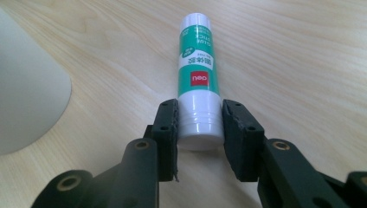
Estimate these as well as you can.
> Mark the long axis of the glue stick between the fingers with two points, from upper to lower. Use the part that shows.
column 195, row 13 and column 202, row 150
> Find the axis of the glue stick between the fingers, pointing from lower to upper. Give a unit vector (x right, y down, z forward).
[0.00, -0.88, 0.48]
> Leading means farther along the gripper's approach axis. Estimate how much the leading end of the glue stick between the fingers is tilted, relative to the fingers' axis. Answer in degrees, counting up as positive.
43
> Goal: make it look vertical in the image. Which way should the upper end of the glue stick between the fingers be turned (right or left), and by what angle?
Turn it 3° right.
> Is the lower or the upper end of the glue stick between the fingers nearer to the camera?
Lower.
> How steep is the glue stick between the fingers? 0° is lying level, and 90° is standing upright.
1°.
